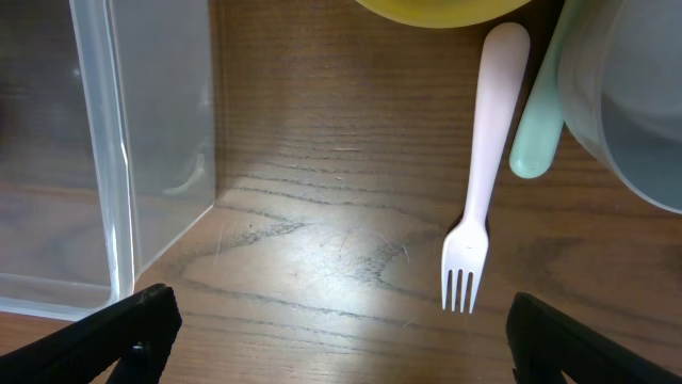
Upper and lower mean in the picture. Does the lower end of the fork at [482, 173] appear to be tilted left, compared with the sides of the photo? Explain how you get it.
Ends: lower [454, 311]; upper [510, 22]
Result: Yep.
